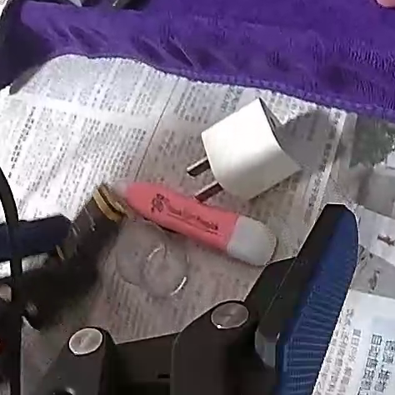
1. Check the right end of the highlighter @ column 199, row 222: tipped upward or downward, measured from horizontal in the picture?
Down.
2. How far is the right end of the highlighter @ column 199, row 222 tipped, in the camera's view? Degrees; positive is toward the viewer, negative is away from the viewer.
39
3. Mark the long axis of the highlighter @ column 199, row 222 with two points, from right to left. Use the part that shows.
column 274, row 253 and column 125, row 188
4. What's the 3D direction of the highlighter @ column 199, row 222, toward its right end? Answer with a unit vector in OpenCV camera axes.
[0.73, 0.26, -0.64]
